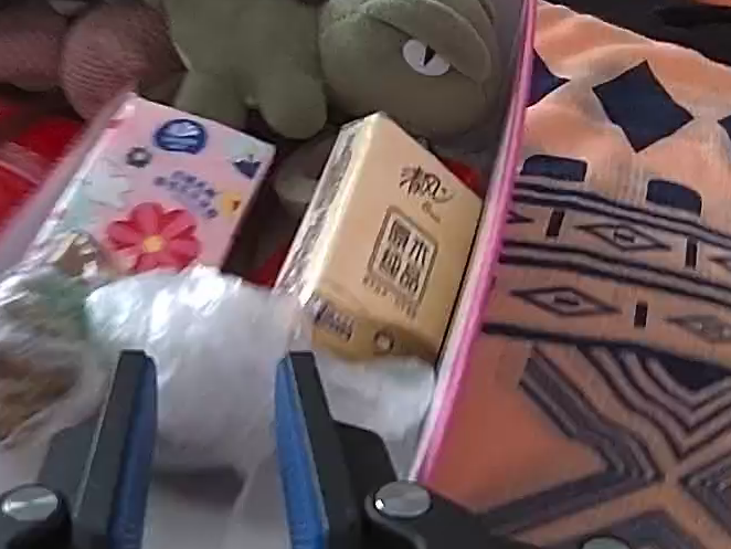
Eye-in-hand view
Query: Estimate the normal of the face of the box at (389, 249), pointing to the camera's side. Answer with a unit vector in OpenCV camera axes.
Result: [0.41, -0.43, -0.80]
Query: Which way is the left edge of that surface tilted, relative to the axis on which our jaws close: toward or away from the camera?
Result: Toward.
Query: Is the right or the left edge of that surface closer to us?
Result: Left.
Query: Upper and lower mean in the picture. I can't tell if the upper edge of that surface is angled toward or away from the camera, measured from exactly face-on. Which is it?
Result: Away.
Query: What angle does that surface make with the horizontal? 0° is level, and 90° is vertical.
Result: 22 degrees.
